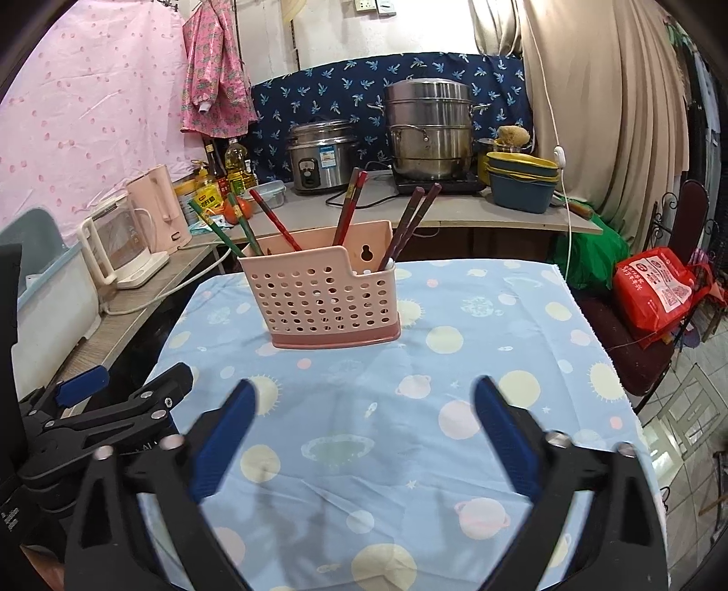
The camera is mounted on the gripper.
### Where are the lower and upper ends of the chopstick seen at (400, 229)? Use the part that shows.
(379, 272) and (421, 187)

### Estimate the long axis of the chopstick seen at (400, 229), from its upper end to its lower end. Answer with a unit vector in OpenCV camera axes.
[-0.25, 0.53, 0.81]

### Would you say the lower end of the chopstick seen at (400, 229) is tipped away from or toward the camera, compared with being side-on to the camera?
Away

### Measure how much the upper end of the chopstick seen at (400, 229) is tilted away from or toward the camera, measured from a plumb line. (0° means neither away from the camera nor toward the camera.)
21 degrees toward

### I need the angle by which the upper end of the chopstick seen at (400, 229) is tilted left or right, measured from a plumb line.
24 degrees right

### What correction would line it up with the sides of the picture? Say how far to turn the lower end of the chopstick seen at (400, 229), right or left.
Turn it 26 degrees right

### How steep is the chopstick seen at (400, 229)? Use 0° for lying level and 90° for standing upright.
59 degrees

